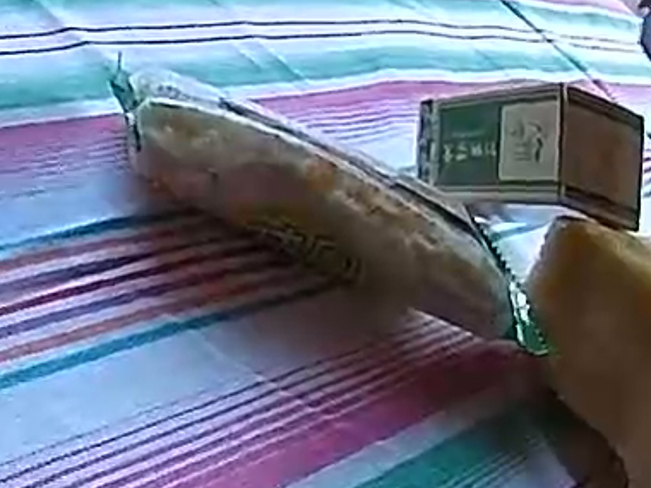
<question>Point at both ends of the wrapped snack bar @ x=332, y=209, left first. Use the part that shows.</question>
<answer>x=105, y=108 and x=549, y=330</answer>
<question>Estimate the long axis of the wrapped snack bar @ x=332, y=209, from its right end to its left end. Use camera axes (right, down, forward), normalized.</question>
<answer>(-0.90, -0.42, -0.09)</answer>
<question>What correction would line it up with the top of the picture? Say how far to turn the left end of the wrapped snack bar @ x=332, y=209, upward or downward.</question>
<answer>turn it down by 27°</answer>
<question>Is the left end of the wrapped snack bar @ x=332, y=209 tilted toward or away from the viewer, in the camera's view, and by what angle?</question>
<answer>toward by 5°</answer>
